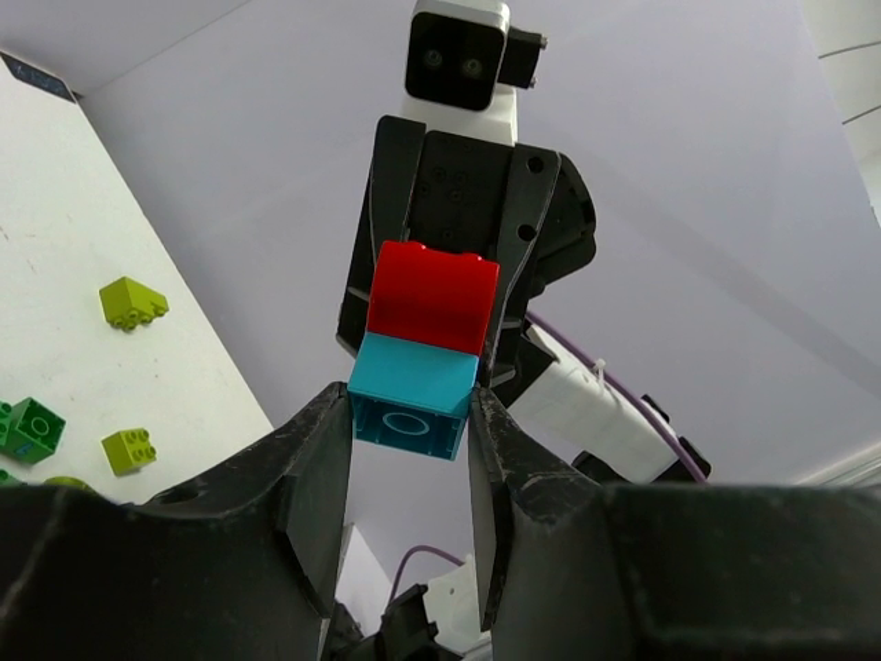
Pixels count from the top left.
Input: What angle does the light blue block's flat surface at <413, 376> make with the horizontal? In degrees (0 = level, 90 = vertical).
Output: 67 deg
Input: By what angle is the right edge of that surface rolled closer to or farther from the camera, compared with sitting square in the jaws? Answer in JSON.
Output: {"direction": "farther", "degrees": 5}
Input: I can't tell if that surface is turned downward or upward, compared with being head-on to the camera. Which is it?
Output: up
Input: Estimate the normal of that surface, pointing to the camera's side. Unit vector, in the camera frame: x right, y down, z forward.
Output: [0.10, -0.57, -0.81]
